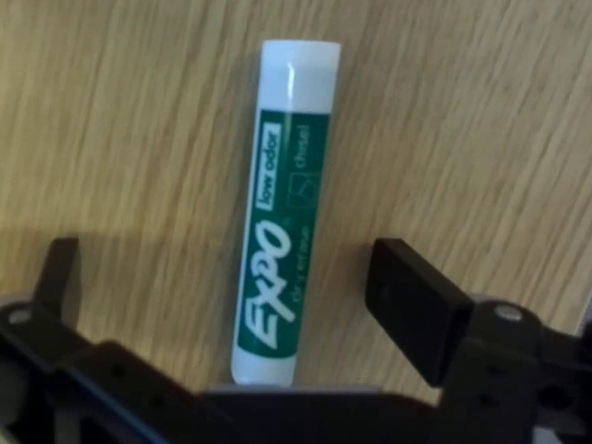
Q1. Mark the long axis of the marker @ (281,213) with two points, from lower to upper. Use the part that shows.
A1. (264,389) and (298,40)

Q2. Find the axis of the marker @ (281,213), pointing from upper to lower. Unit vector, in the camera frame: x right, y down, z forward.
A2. [-0.11, 0.97, 0.22]

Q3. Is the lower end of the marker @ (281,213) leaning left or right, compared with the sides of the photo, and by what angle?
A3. left by 6 degrees

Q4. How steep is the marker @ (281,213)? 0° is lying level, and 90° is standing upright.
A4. 1 degree

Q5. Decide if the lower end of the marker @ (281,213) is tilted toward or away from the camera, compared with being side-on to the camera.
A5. away

